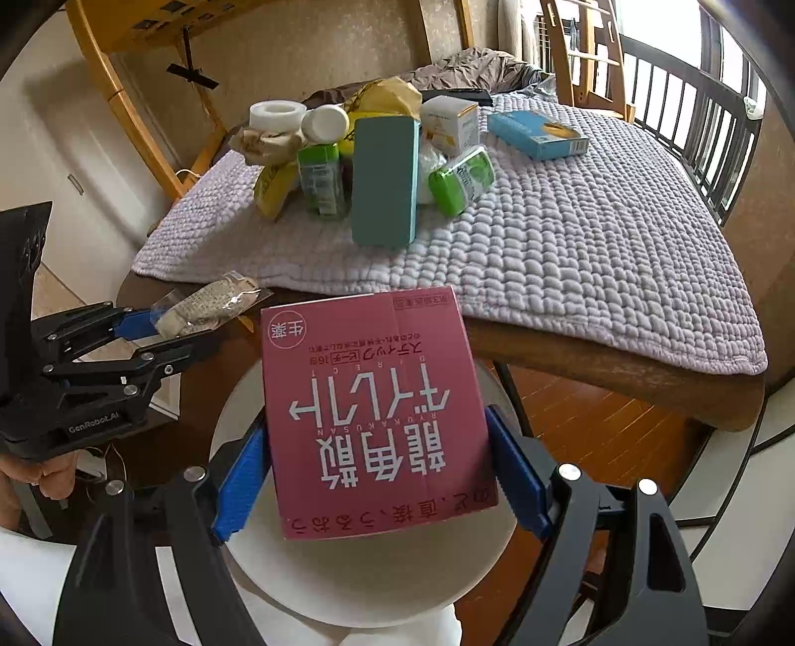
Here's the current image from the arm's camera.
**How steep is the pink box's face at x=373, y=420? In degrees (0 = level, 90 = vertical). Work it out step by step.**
Normal (right, down, forward): [0.08, -0.38, -0.92]
Up: [-0.16, -0.53, -0.83]
Result: 17°.

